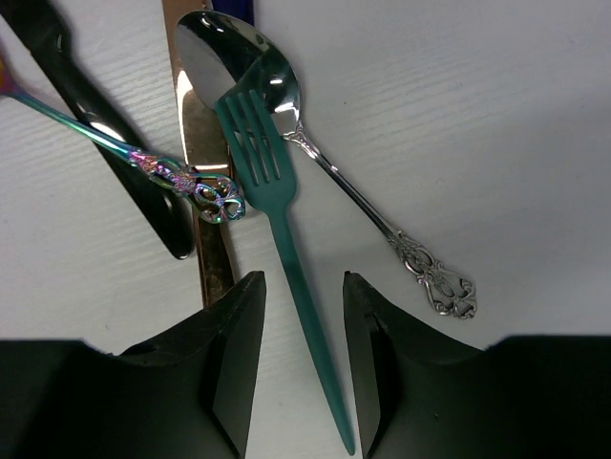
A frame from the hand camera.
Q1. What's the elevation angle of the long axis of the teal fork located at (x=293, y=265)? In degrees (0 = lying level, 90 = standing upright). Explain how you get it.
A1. Ends: lower (x=351, y=454); upper (x=240, y=91)
Axis, upper to lower (right, down, forward): [0.27, 0.93, 0.23]
Up: [-0.06, 0.25, -0.97]
Result: 0°

